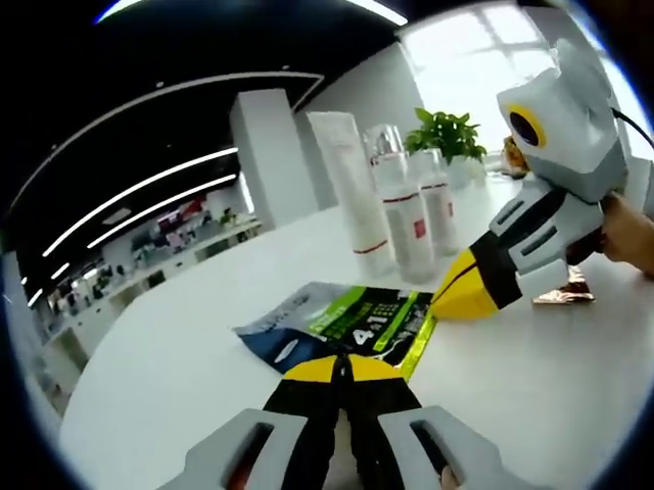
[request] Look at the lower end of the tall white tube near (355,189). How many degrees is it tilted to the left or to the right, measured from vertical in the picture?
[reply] 16 degrees right
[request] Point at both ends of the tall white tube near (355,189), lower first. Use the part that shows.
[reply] (378,275) and (329,106)
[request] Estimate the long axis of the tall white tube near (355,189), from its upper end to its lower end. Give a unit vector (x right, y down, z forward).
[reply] (0.29, 0.94, 0.17)
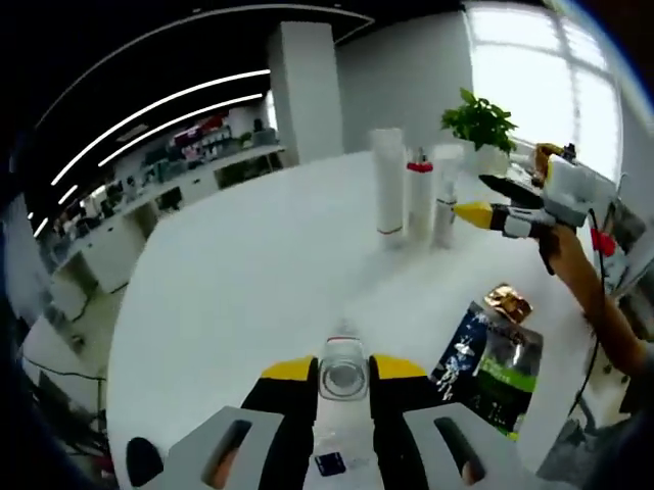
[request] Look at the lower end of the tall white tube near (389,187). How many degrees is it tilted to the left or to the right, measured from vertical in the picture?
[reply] 1 degree right
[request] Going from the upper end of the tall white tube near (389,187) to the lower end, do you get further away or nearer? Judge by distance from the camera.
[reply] Further away
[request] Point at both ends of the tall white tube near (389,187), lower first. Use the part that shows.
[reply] (389,246) and (387,129)
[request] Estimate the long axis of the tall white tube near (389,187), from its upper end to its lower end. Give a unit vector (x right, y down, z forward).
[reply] (0.13, 0.85, 0.50)
